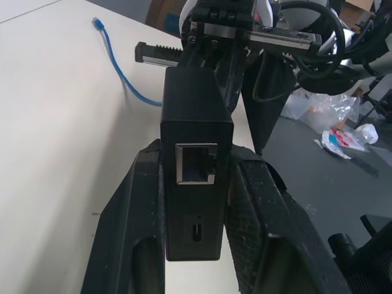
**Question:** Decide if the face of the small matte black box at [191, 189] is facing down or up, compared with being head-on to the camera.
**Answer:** down

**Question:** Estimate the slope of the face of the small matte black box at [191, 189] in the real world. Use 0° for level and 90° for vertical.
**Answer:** 78 deg

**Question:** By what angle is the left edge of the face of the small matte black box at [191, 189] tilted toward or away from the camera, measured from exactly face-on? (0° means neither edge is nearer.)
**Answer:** toward by 3 deg

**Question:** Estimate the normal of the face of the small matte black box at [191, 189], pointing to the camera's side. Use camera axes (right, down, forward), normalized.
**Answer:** (0.06, 0.43, -0.90)

